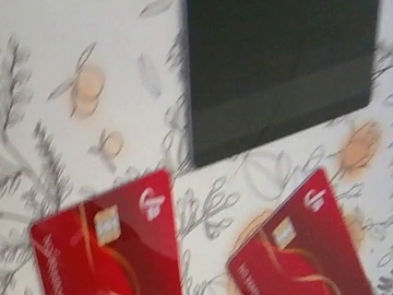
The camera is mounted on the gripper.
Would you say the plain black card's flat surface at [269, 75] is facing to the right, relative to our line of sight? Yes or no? yes
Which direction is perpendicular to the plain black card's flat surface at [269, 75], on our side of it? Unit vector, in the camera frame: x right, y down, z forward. x=0.73, y=0.10, z=-0.68
